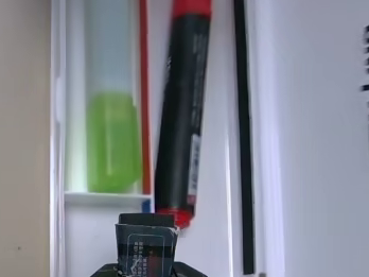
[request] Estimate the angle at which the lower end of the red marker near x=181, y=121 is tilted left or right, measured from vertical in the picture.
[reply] 5 degrees left.
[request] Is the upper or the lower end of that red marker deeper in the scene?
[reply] The upper end.
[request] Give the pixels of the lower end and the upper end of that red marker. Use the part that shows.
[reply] x=173, y=227 and x=191, y=0
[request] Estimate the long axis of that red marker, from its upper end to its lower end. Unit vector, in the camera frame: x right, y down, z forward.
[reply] (-0.06, 0.92, -0.39)
